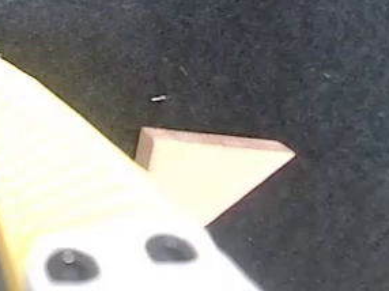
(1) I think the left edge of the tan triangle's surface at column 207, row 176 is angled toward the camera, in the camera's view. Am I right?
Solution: Yes
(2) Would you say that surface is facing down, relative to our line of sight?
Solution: Yes
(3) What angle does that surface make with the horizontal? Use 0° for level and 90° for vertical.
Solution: 3 degrees
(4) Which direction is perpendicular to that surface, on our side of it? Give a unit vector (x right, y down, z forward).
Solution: (0.43, 0.35, -0.83)
